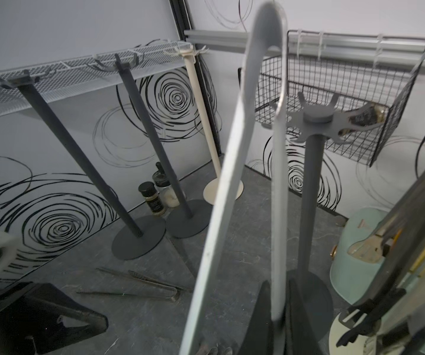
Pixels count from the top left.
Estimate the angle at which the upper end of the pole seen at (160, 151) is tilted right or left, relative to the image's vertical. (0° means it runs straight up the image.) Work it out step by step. Ends: upper (122, 68); lower (190, 218)
Result: left by 24°
